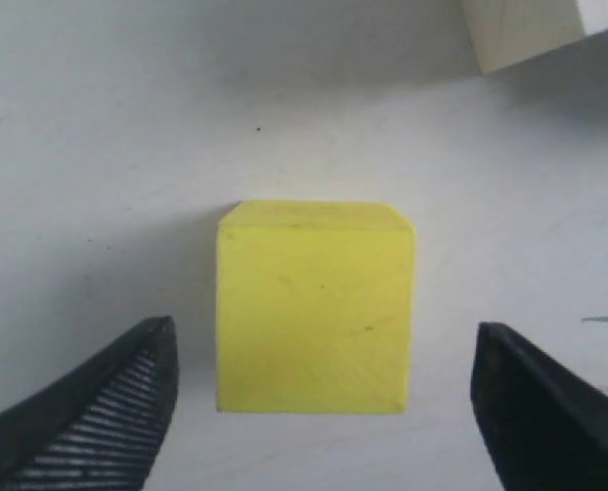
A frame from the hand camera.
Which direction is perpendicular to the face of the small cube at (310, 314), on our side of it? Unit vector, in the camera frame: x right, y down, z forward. (-0.02, 0.13, -0.99)
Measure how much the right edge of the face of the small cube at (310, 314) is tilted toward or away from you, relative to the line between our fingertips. 1 degree away from me
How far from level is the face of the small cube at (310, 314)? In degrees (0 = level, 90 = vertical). 3 degrees
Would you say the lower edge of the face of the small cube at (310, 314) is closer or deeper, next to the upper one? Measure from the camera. deeper
